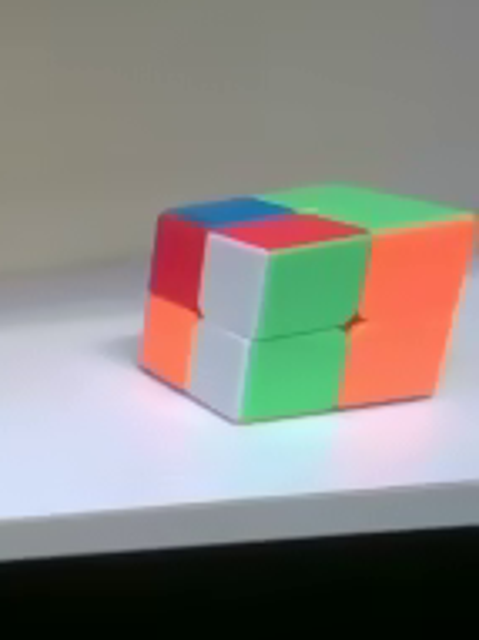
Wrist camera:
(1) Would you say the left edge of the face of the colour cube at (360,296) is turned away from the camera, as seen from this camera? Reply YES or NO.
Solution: NO
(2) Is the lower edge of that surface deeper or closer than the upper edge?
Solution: Deeper.
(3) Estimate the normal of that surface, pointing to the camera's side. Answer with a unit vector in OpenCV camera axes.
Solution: [0.45, 0.38, -0.81]
